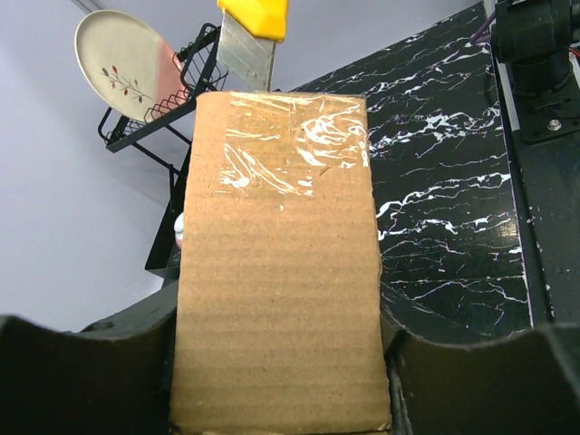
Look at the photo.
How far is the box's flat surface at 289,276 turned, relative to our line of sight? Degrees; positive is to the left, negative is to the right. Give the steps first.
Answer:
Normal (right, down, forward): x=0.10, y=-0.32, z=-0.94
Result: -6
